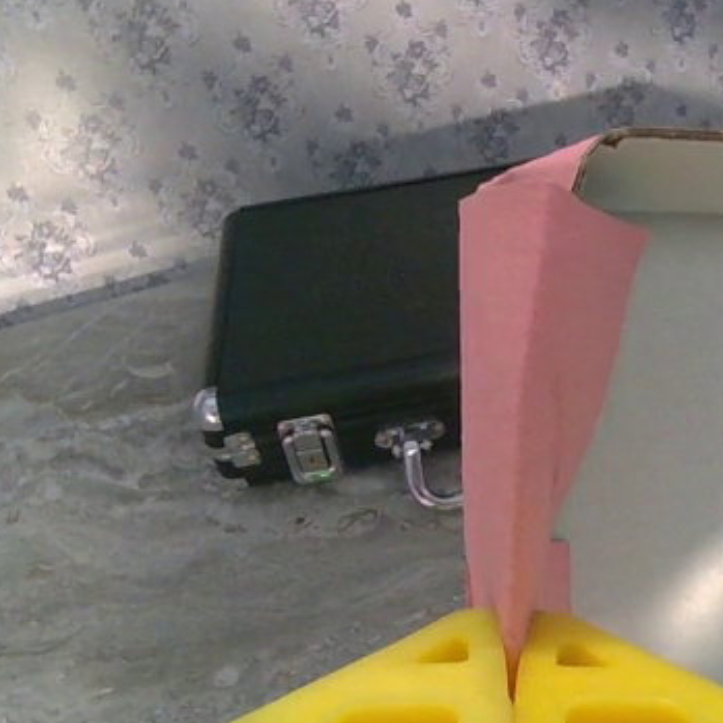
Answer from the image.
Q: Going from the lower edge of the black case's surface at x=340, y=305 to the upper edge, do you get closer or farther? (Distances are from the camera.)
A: farther
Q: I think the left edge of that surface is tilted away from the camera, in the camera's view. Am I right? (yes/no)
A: yes
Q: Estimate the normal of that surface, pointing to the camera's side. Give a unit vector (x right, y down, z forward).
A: (-0.19, -0.75, -0.63)
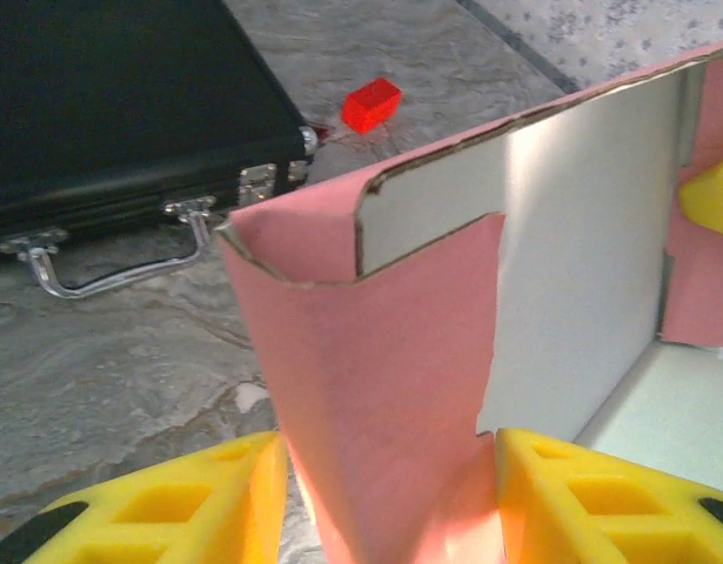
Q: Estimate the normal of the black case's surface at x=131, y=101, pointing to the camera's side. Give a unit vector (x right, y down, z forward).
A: (0.27, -0.51, -0.82)
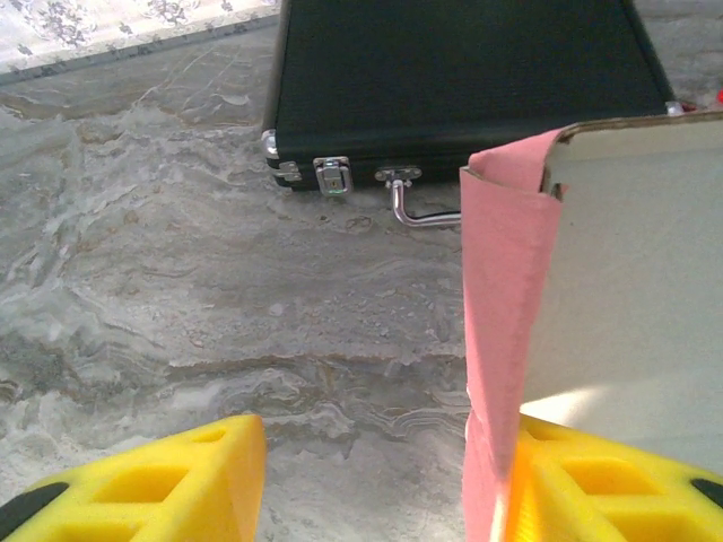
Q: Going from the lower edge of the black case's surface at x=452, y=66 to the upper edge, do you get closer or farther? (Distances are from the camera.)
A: farther
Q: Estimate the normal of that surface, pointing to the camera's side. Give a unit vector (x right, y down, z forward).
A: (-0.11, -0.44, -0.89)
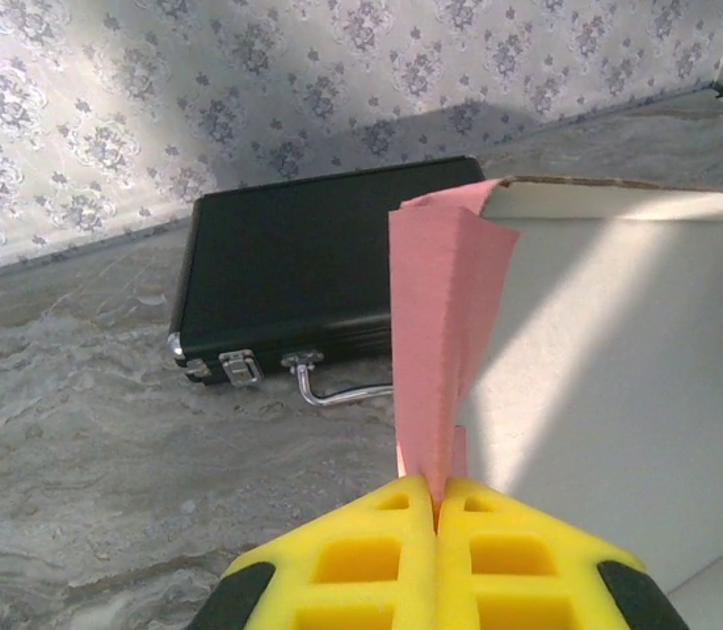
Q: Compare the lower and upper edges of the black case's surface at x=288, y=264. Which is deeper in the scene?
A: the upper edge
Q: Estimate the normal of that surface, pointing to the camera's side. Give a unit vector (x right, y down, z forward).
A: (-0.15, -0.63, -0.76)
